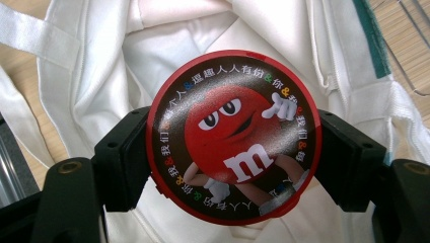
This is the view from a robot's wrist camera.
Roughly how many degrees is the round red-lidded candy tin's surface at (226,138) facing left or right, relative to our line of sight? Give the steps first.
Normal (right, down, forward): [0.00, 0.00, -1.00]
Result: 3° right.
